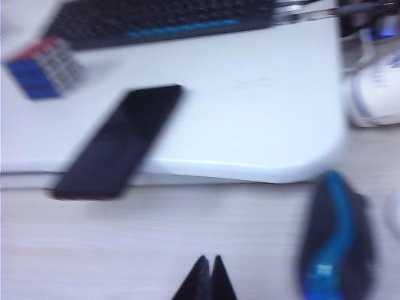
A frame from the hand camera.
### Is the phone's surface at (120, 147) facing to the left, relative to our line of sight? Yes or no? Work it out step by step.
Normal (right, down, forward): (-0.31, -0.74, -0.60)
Result: yes

